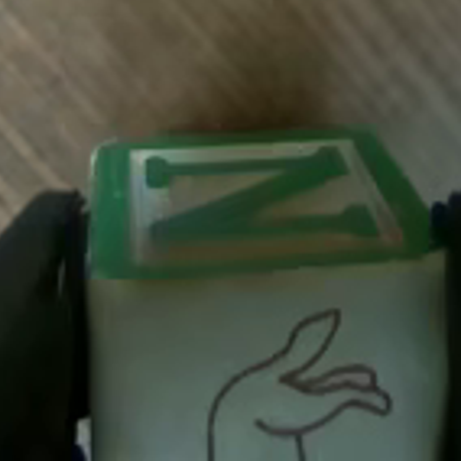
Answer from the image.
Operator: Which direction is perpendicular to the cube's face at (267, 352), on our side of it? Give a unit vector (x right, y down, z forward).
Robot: [0.07, 0.39, -0.92]
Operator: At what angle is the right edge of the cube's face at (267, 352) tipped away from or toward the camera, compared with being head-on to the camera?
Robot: 6° away.
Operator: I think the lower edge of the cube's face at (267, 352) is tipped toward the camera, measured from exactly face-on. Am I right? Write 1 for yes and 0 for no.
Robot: 0
